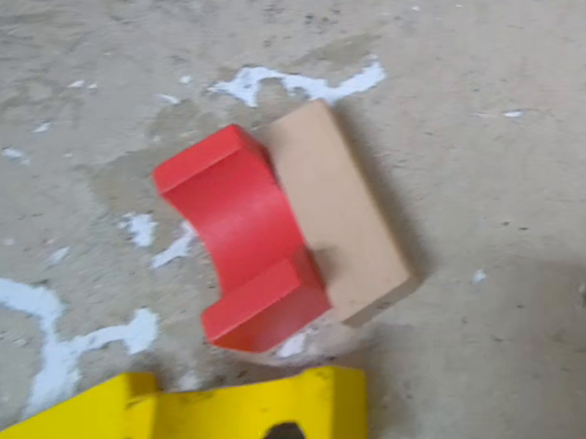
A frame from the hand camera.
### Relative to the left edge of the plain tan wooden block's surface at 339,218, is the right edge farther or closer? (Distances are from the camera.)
Closer

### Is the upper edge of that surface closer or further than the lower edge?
Further

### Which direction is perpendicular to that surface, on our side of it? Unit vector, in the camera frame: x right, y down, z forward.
x=-0.41, y=-0.31, z=-0.86

